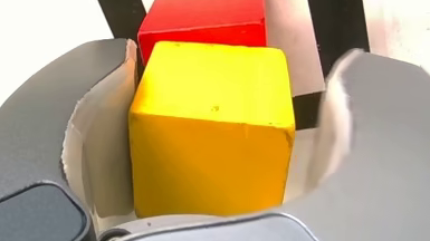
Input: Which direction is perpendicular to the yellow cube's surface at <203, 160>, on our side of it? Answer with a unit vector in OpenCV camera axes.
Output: [-0.06, 0.52, -0.85]
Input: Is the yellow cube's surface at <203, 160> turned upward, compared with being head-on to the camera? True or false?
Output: false
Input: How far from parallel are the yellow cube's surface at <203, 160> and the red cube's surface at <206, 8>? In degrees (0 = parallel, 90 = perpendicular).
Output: 85 degrees
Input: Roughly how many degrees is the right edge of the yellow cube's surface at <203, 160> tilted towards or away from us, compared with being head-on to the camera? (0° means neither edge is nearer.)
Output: towards by 6 degrees
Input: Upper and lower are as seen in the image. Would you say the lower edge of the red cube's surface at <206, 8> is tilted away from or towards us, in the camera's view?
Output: towards
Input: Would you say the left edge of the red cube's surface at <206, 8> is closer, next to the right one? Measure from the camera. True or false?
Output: false
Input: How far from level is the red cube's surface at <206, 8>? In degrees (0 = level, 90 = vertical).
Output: 90 degrees
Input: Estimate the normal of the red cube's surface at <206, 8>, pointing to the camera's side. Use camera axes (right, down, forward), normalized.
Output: [-0.10, -0.81, -0.58]
